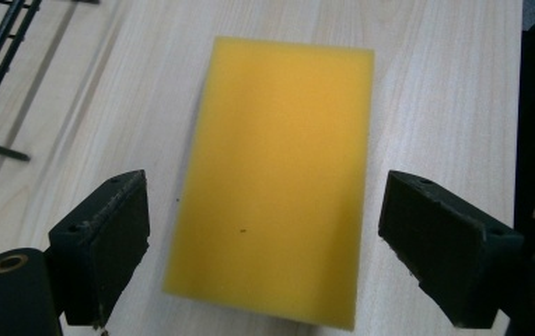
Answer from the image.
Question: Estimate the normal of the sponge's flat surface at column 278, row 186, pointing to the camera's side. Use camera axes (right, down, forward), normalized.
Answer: x=0.02, y=-0.24, z=-0.97

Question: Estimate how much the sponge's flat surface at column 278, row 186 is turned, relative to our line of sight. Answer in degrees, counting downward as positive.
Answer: -10

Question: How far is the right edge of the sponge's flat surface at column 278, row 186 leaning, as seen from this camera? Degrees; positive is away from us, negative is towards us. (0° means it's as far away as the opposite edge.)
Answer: 3

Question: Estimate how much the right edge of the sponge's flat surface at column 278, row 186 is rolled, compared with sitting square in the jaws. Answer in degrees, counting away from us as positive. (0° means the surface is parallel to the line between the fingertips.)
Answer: -4

